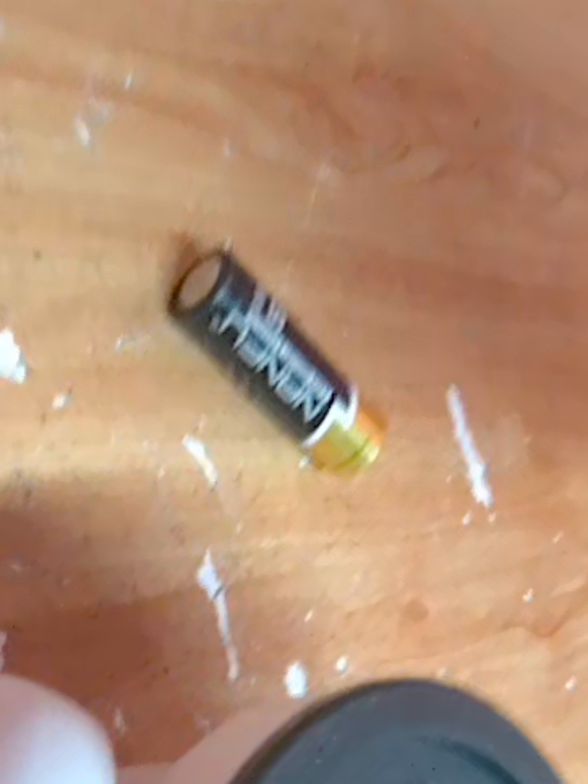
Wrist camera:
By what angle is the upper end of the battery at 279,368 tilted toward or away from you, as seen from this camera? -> 31 degrees toward
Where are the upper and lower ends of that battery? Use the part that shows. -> 188,268 and 368,466
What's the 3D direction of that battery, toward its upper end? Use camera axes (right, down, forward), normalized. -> (-0.60, -0.60, -0.53)
